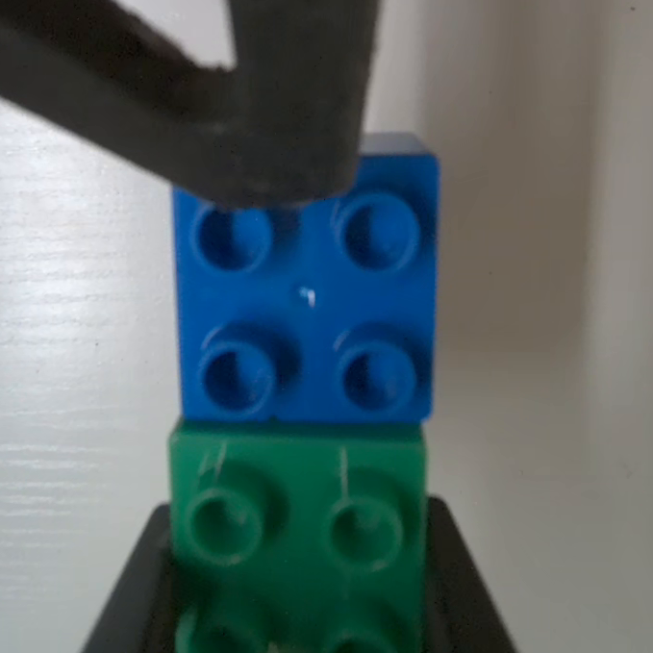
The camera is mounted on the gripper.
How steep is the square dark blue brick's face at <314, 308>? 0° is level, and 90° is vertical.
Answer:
6°
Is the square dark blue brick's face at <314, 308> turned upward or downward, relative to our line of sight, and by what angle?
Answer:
Down by 16°
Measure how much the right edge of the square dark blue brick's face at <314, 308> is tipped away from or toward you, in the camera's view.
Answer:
Away by 1°
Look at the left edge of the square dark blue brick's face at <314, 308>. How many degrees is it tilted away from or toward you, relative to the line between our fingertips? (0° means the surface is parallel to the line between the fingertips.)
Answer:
Away by 2°
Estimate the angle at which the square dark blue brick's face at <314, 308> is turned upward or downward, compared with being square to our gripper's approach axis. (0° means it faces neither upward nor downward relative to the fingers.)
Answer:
Up by 21°
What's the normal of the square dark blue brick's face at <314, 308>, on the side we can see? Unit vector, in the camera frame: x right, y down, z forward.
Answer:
[0.03, 0.30, -0.95]
